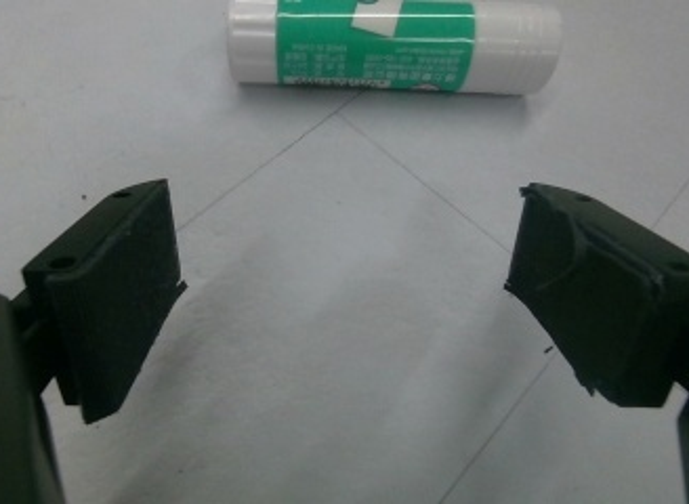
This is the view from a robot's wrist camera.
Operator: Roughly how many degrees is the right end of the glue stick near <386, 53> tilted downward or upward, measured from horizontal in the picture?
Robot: Down by 2°
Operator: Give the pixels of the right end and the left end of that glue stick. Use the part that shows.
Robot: <558, 58> and <227, 49>
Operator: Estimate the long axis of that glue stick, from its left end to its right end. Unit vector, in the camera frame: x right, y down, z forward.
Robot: [1.00, 0.03, 0.04]
